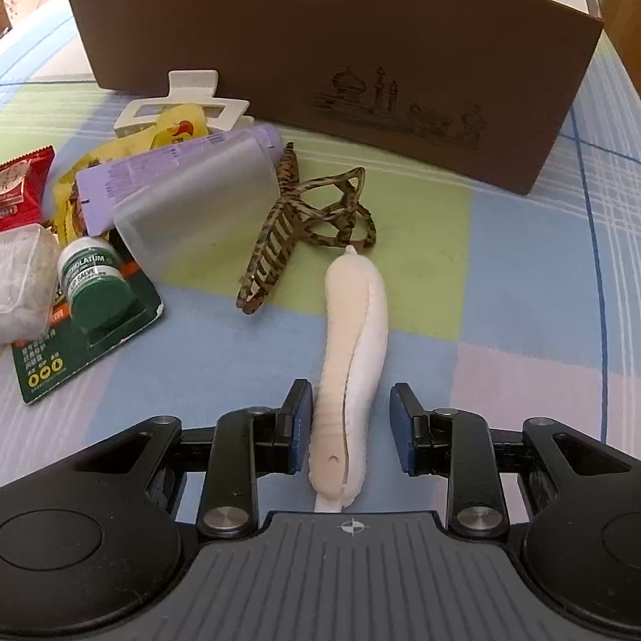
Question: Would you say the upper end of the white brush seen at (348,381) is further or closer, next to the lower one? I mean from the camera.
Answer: further

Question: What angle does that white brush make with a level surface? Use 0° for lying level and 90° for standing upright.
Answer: 1 degree

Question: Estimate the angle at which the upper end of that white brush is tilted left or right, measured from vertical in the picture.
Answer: 8 degrees right

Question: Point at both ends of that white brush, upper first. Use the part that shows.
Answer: (367,247) and (329,513)

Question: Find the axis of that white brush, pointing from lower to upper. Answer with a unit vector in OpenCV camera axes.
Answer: (0.17, -0.89, 0.42)

